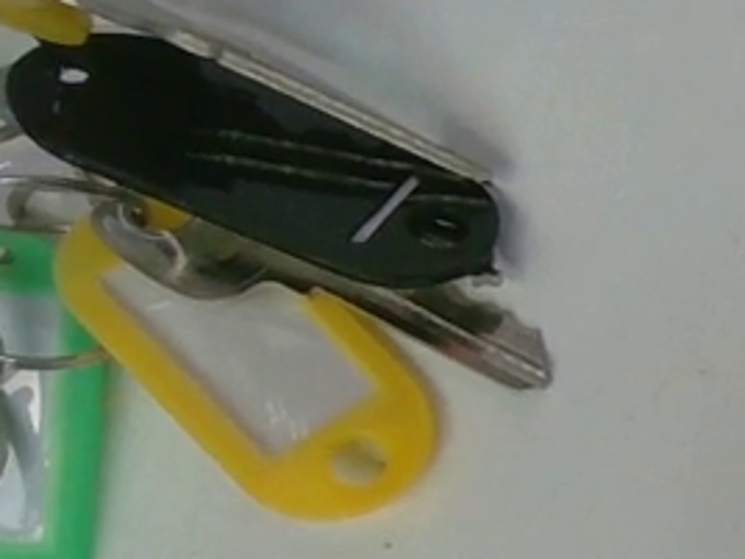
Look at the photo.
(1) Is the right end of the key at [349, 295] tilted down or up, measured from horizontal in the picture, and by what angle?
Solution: Down by 15 deg.
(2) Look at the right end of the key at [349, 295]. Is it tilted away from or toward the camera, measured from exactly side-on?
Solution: Toward.
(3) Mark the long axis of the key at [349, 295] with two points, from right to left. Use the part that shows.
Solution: [559, 352] and [89, 224]
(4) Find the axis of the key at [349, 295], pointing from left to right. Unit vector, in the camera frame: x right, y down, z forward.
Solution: (0.90, 0.24, -0.35)
